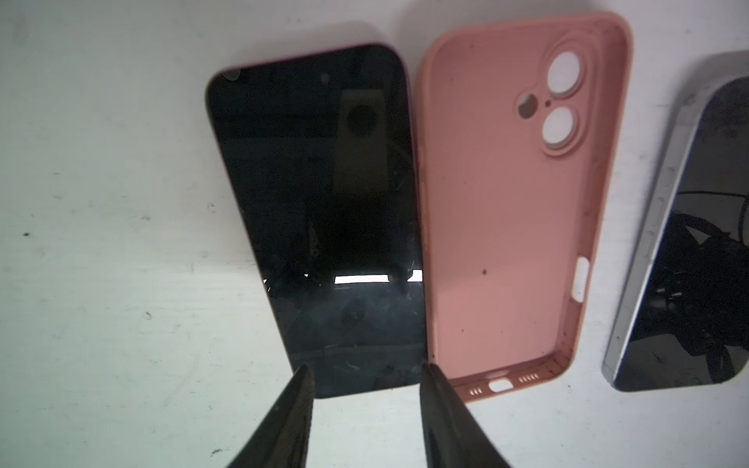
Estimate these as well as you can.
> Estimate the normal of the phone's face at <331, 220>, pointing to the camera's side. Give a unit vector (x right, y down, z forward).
[0.04, 0.36, -0.93]
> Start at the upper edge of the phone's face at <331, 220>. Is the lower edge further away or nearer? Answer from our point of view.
further away
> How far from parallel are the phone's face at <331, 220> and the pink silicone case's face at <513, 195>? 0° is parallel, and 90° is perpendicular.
0°
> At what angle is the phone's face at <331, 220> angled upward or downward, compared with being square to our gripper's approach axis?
upward by 6°
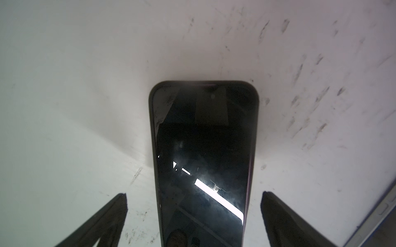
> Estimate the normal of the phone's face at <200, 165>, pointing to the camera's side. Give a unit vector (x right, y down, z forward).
[-0.02, 0.25, -0.97]
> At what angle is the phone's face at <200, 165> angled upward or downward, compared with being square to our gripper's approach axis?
upward by 13°
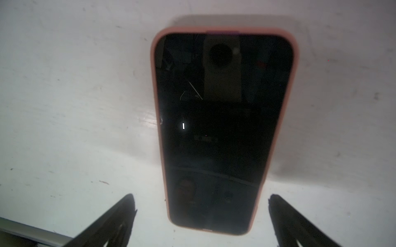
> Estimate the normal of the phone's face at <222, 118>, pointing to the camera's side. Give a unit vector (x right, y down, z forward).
[-0.11, 0.41, -0.91]
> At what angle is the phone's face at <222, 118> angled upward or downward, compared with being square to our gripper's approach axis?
upward by 2°
